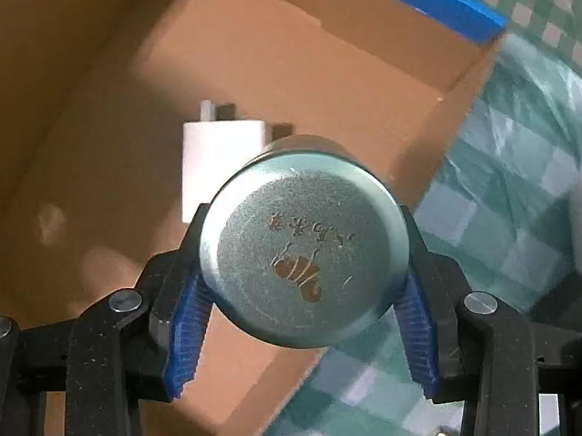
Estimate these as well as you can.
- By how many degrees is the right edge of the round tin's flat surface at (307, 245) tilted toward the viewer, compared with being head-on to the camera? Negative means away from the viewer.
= 2
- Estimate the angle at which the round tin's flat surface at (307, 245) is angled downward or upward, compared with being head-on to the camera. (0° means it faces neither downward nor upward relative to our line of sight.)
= Down by 7°.
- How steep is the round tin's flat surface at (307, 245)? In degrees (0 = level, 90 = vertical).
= 3°.
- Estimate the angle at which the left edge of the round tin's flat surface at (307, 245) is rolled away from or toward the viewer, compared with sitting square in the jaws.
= Away by 3°.
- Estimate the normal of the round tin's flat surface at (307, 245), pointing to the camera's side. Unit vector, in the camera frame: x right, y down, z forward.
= [-0.07, 0.07, -1.00]
